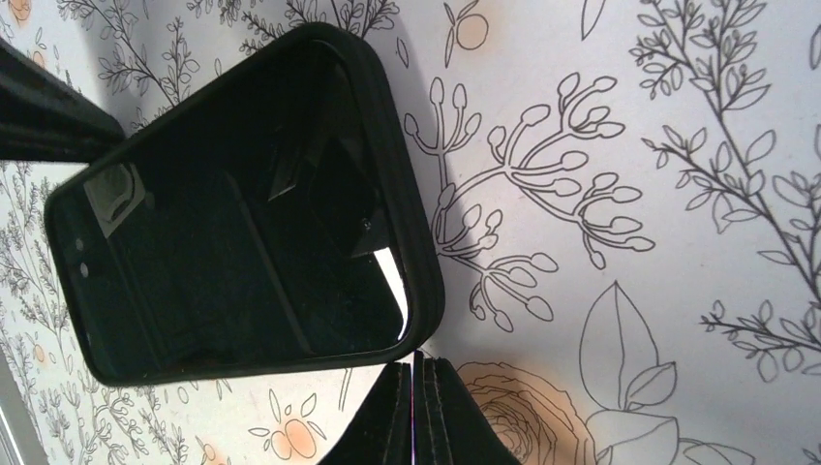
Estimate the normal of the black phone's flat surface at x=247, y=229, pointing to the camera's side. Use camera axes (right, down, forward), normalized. [-0.46, 0.17, -0.87]
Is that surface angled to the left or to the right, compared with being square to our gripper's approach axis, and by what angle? to the left by 26 deg
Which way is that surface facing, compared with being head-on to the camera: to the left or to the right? to the left
